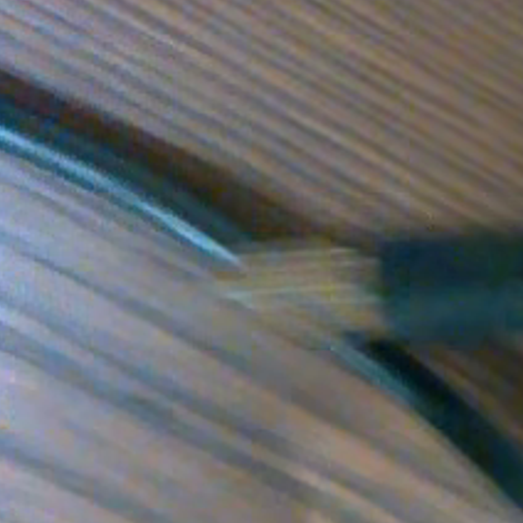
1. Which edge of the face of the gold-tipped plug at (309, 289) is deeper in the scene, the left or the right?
Left
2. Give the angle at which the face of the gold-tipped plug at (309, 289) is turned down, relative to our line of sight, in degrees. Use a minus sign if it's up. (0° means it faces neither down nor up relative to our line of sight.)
5
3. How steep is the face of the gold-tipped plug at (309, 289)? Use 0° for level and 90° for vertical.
0°
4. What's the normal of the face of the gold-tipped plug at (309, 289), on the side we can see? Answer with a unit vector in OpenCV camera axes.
x=-0.35, y=0.05, z=-0.94
